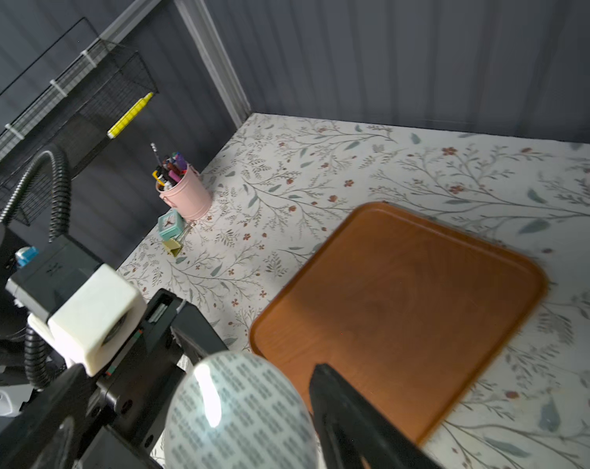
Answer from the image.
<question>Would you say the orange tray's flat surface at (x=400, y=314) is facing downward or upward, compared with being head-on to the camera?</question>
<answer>Up.</answer>
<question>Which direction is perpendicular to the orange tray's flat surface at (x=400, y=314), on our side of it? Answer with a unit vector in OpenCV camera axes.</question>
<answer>[-0.28, -0.54, -0.79]</answer>
